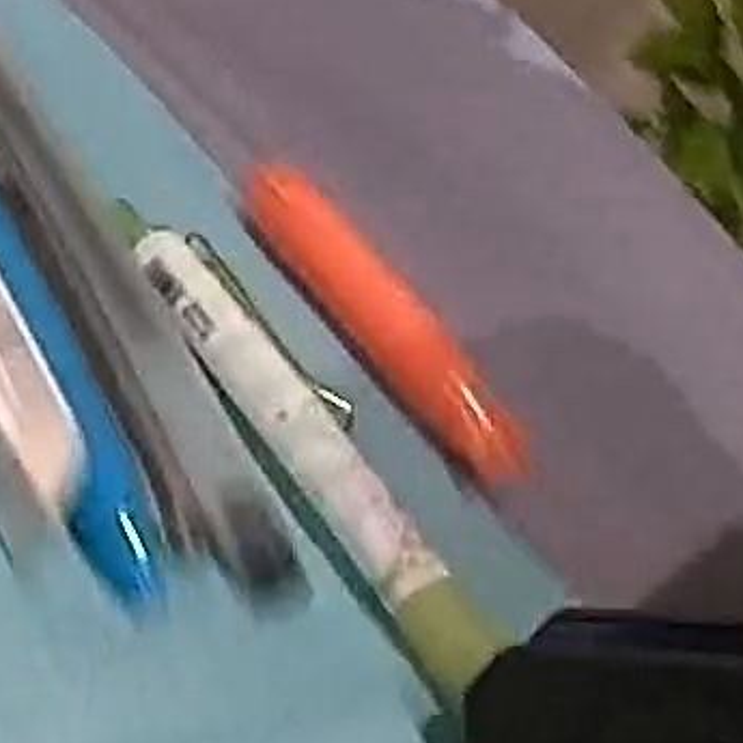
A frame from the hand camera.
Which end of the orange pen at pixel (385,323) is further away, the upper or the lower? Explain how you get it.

Ends: upper (254,171); lower (510,481)
Axis, lower to upper (right, down, forward): (-0.58, -0.74, 0.35)
Result: The upper end.

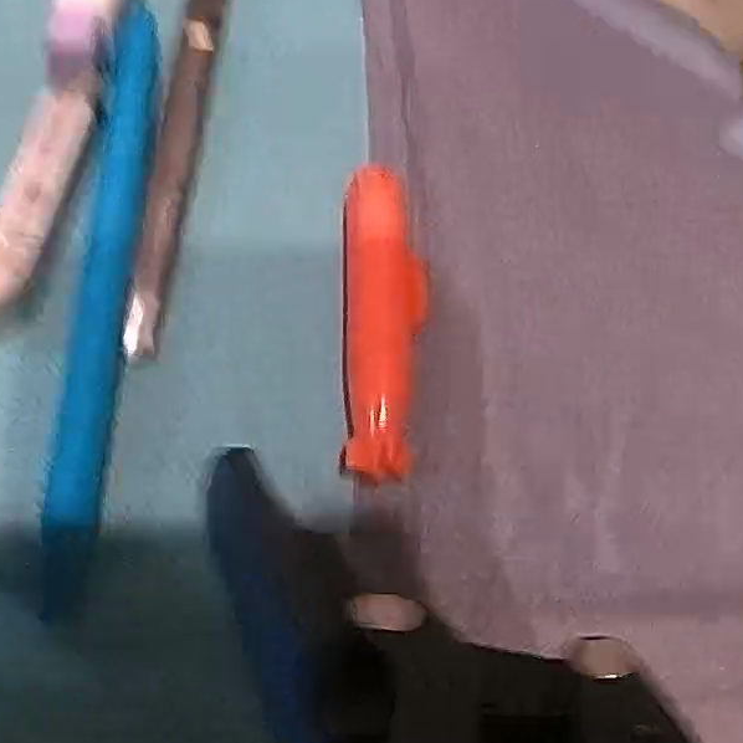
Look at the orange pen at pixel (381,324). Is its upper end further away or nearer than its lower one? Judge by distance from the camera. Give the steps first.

Ends: upper (378,163); lower (375,486)
Axis, lower to upper (right, down, forward): (0.02, -0.94, 0.35)
Result: Further away.

